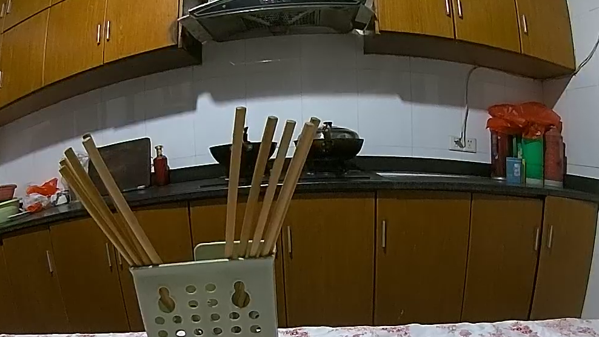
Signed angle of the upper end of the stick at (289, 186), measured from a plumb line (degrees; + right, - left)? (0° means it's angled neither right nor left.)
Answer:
20
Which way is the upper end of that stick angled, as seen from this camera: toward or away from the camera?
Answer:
toward
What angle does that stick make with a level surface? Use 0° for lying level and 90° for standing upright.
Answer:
62 degrees
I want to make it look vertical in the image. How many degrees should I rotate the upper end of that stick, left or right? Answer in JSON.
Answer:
{"turn": "left", "degrees": 20}
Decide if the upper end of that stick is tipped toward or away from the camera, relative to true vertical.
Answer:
toward
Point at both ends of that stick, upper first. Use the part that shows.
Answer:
(314, 117) and (265, 256)
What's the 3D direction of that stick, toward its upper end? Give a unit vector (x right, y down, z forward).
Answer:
x=0.32, y=-0.89, z=-0.33
